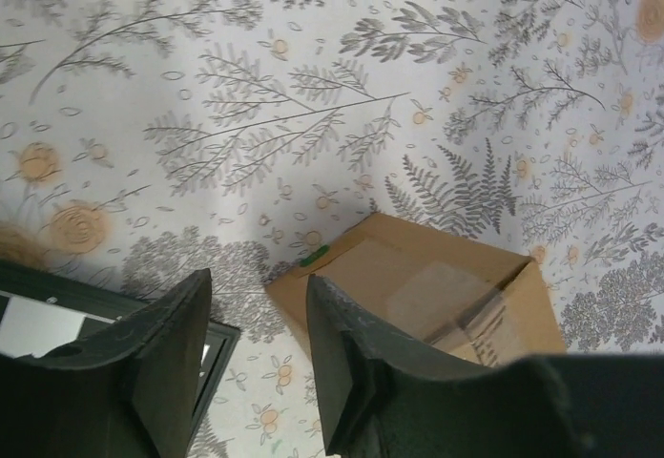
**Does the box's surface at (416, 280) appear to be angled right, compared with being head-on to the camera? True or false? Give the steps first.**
Normal (right, down, forward): (-0.39, -0.81, -0.44)
Result: False

